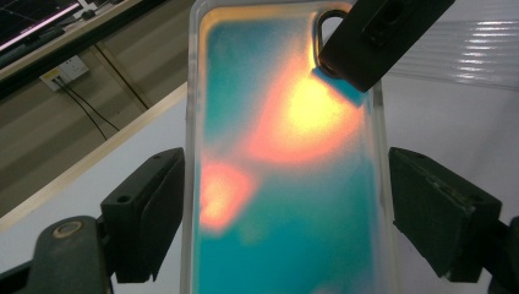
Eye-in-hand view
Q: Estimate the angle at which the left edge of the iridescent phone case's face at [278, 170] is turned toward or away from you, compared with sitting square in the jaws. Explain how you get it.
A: Normal (right, down, forward): x=-0.01, y=-0.20, z=-0.98
Line between the fingertips: x=1.00, y=0.00, z=0.00
Result: away by 1 degree
